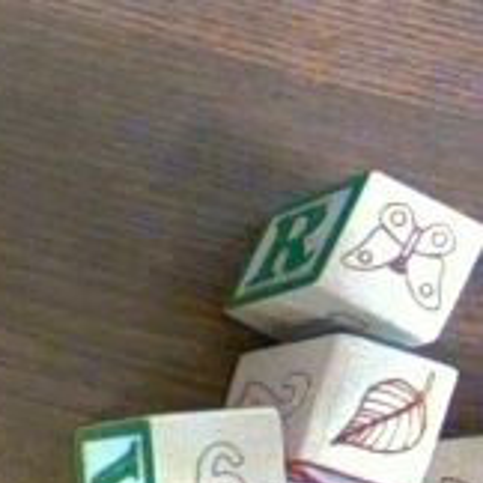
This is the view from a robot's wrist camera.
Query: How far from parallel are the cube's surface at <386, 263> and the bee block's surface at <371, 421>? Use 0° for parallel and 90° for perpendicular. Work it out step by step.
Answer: Normal (right, down, forward): (0.60, -0.24, -0.76)
Other normal: (0.59, -0.25, -0.77)
Result: 1°
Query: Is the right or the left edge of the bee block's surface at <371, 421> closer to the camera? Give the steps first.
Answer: Normal (right, down, forward): (0.59, -0.25, -0.77)
Result: The left edge
